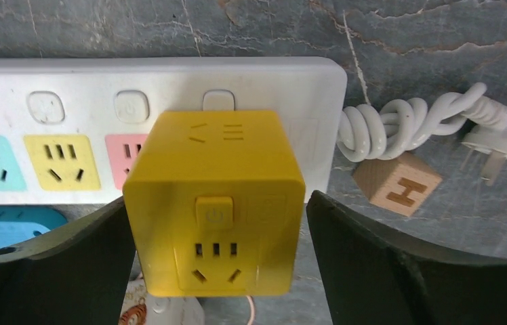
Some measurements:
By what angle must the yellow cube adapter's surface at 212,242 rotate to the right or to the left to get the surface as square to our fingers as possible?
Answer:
Turn it to the left by 1°.
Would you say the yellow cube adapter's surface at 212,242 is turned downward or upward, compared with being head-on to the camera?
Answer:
Downward.
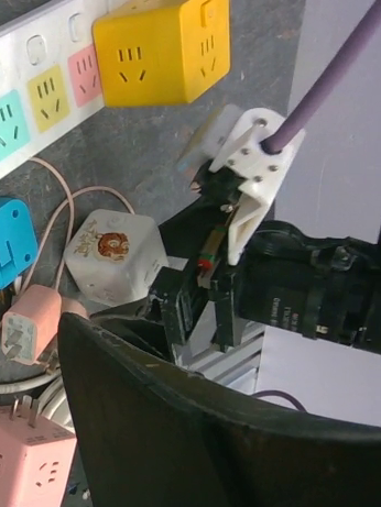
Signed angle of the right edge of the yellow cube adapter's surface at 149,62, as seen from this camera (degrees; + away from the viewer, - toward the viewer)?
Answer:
-30
